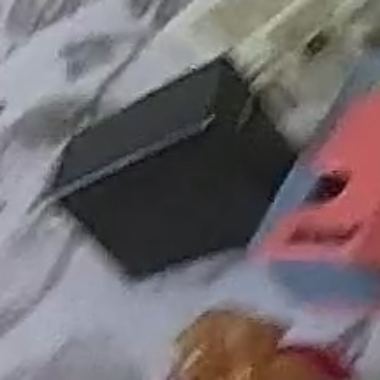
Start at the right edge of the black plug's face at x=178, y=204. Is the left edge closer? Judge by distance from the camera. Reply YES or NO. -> NO
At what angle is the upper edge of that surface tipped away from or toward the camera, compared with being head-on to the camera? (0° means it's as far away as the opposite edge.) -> 45 degrees toward the camera
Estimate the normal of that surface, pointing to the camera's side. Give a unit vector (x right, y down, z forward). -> [-0.17, 0.69, -0.71]
